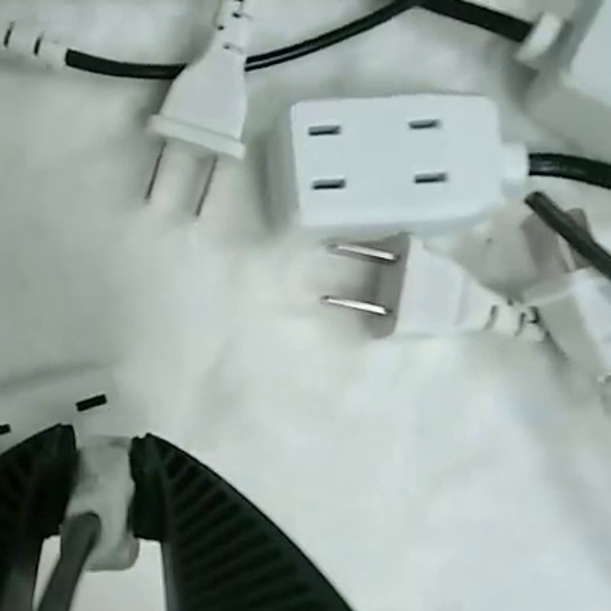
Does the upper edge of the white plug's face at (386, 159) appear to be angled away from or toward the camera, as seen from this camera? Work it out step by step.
Normal (right, down, forward): x=0.26, y=-0.12, z=-0.96
Result: Away.
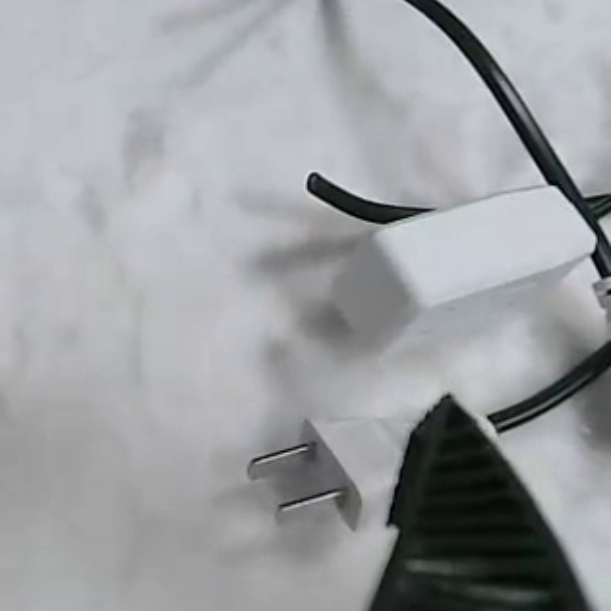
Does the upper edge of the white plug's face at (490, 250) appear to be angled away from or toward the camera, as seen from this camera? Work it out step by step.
Normal (right, down, forward): x=0.38, y=-0.42, z=-0.82
Result: Away.
